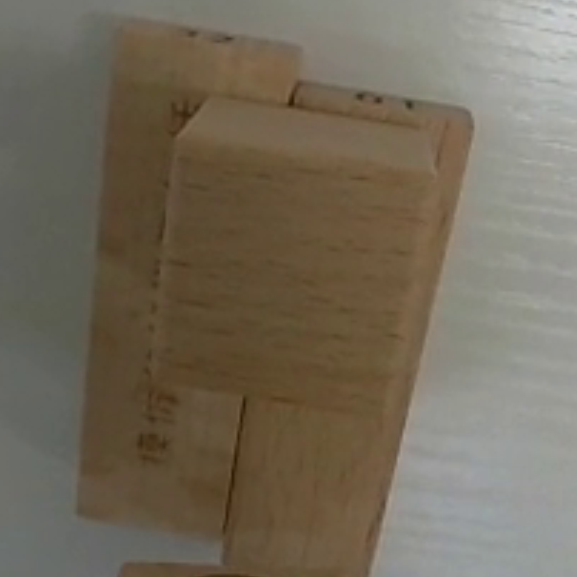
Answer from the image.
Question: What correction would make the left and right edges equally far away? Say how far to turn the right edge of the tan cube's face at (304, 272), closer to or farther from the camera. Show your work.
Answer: Normal (right, down, forward): (-0.07, 0.31, -0.95)
Result: Turn it 3 degrees farther from the camera

